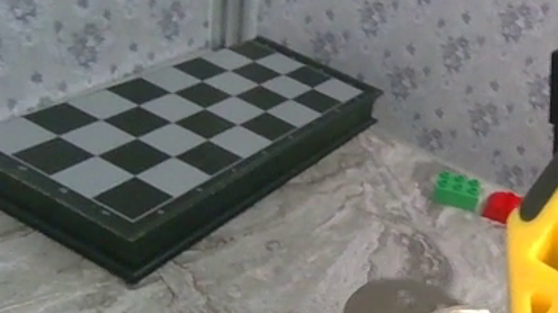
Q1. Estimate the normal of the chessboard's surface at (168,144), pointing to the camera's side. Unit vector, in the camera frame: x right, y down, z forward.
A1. (0.09, -0.83, -0.56)

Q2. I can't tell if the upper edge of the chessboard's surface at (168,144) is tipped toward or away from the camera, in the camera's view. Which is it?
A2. away

